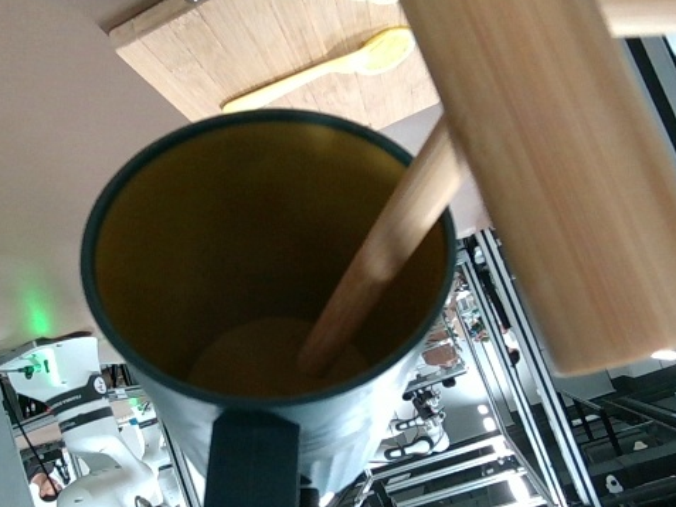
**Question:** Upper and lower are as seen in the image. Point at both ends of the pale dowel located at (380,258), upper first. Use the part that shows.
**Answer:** (464,133) and (303,373)

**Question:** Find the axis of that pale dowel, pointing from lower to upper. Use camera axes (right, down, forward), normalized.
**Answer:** (0.34, -0.61, -0.71)

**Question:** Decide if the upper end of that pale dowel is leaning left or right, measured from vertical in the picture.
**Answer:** Right.

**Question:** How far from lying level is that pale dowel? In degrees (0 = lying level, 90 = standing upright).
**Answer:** 16°.

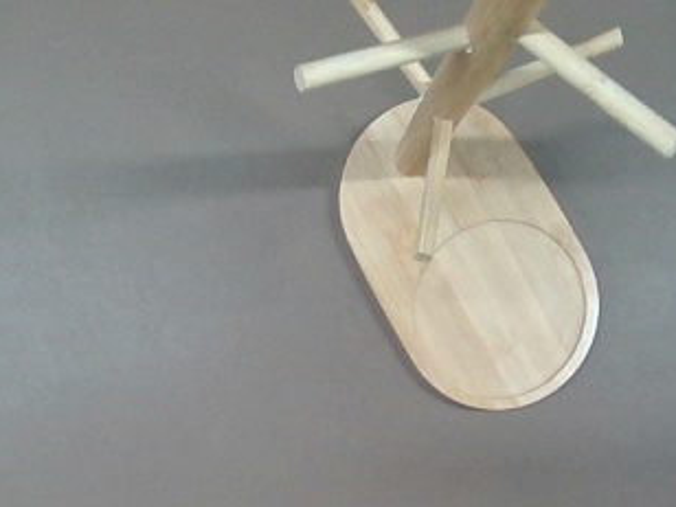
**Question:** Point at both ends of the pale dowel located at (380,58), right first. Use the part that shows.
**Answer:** (468,35) and (295,80)

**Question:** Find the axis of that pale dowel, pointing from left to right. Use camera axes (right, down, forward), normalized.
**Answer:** (0.85, -0.27, 0.45)

